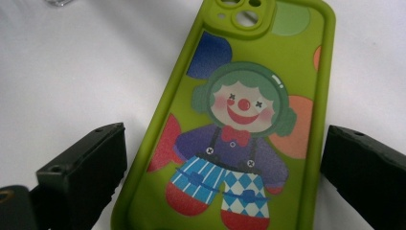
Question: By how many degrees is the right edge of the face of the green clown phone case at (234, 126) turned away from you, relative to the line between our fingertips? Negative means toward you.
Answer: -1

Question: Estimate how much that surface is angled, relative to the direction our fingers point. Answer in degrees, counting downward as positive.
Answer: -38

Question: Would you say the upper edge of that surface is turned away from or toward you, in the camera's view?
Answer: away

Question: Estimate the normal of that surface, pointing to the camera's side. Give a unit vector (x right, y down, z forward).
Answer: x=-0.01, y=-0.36, z=-0.93

